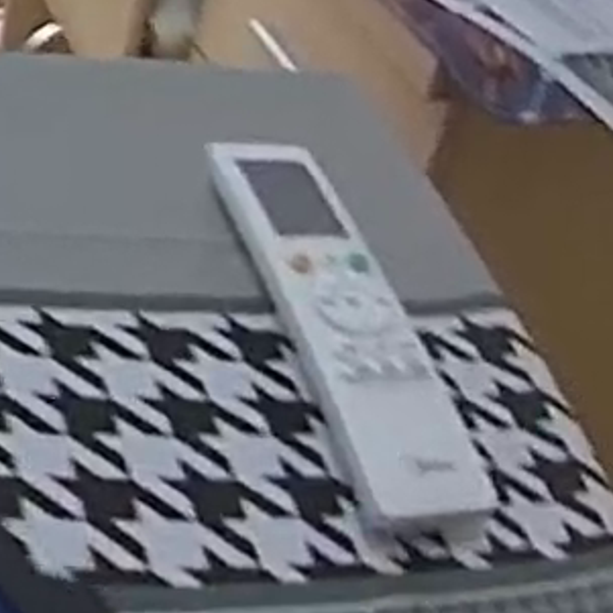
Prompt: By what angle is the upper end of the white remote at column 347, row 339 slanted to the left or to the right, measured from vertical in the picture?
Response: 22 degrees left

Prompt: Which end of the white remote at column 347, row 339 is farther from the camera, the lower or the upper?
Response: upper

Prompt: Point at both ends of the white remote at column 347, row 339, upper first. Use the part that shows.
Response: column 247, row 122 and column 427, row 563

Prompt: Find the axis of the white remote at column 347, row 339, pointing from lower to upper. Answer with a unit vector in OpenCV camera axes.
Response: x=-0.31, y=-0.65, z=0.69

